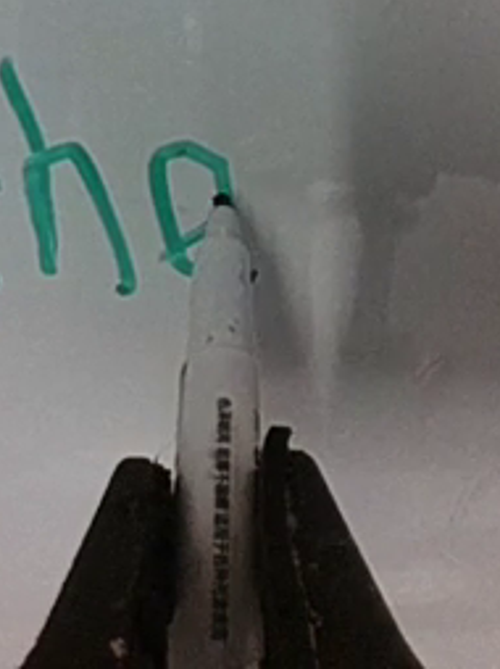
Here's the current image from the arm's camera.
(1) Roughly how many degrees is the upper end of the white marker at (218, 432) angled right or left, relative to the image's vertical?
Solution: 2 degrees right
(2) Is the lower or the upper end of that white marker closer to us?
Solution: lower
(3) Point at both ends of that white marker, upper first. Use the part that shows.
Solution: (226, 196) and (209, 668)
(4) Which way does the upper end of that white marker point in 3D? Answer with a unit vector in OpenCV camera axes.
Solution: x=-0.01, y=-0.57, z=0.82
